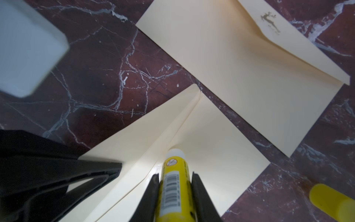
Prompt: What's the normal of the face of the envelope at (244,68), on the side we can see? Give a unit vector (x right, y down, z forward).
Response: [0.03, 0.03, -1.00]

